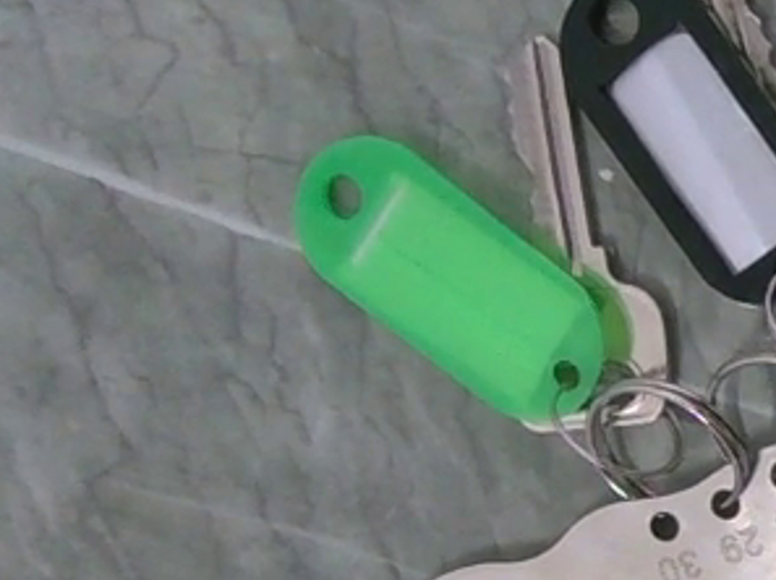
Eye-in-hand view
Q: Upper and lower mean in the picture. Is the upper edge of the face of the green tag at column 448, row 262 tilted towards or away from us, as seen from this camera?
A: towards
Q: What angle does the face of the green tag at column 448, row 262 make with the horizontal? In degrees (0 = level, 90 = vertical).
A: 3°
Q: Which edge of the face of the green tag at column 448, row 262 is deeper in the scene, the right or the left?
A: left
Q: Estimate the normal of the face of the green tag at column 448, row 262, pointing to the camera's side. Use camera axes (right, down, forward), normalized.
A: [-0.52, 0.15, -0.84]
